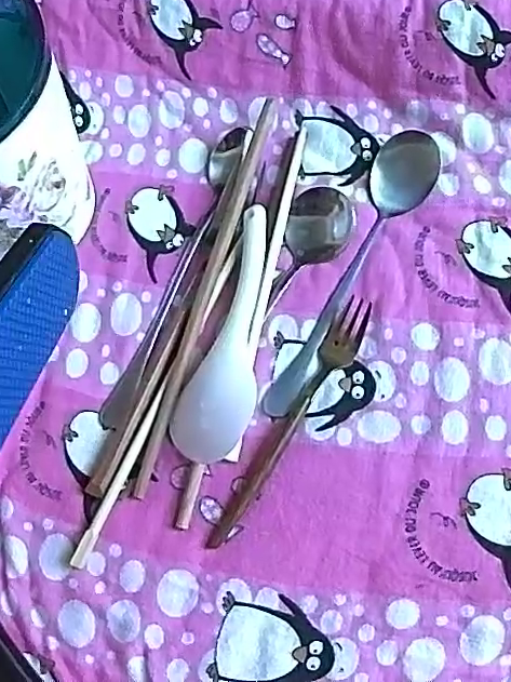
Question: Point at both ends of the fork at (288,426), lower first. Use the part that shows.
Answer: (208,547) and (365,300)

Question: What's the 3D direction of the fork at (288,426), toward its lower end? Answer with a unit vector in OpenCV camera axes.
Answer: (-0.53, 0.80, -0.27)

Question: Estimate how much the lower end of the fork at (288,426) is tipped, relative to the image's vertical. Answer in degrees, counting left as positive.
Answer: 32

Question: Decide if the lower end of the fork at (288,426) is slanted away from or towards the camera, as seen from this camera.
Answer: towards the camera

